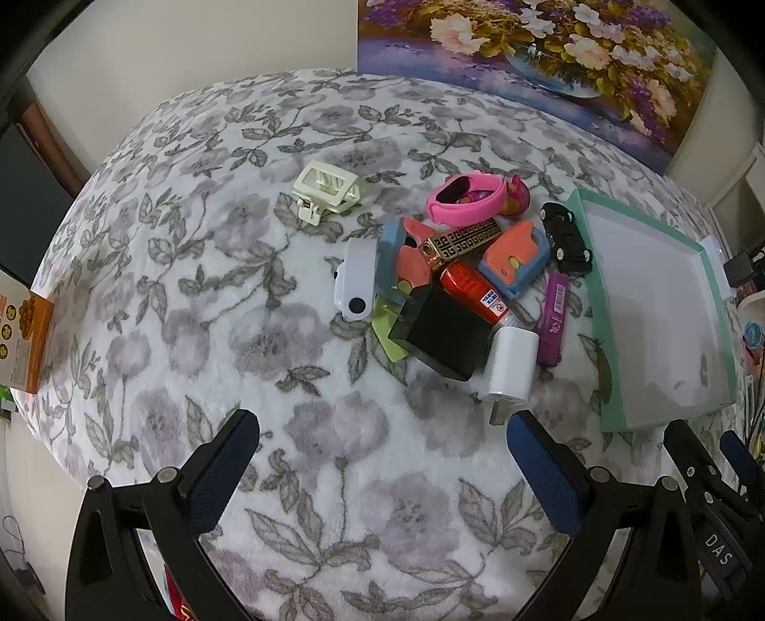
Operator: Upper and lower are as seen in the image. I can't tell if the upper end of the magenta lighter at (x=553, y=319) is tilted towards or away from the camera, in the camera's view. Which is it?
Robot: away
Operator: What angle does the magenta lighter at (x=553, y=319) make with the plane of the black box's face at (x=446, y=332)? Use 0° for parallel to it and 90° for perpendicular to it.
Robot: 8°
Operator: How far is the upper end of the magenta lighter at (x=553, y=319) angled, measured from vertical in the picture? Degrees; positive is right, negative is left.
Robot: 8
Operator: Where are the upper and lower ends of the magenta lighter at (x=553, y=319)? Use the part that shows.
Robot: (x=559, y=272) and (x=545, y=366)
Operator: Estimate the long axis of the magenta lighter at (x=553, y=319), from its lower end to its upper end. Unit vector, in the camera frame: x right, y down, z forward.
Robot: x=0.37, y=-0.86, z=0.34
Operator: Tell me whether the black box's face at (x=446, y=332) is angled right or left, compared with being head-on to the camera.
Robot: right
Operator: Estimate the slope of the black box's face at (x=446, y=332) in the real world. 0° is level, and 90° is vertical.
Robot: 25°
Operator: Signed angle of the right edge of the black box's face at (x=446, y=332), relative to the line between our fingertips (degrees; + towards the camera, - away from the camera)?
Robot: -18
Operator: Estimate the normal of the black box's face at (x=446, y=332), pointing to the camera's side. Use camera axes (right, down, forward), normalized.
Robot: x=0.32, y=-0.08, z=-0.94
